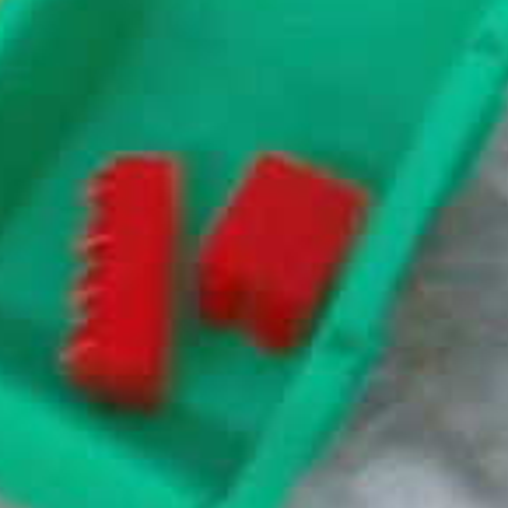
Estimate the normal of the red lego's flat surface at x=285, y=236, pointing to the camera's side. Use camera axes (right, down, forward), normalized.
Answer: [0.07, -0.48, -0.88]
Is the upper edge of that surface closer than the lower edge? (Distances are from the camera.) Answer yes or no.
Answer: No
